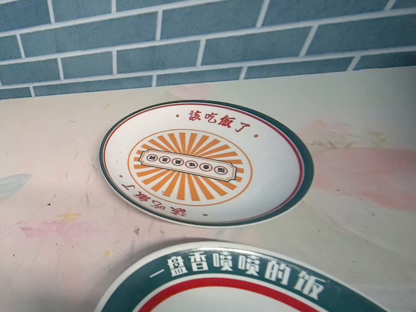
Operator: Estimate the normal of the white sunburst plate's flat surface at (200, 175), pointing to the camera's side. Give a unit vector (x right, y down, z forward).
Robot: [0.16, -0.75, -0.64]
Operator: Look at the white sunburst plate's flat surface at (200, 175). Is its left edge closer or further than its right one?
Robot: Closer.
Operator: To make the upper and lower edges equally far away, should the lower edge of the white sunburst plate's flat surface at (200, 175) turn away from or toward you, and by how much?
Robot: Turn it away from me by 46°.
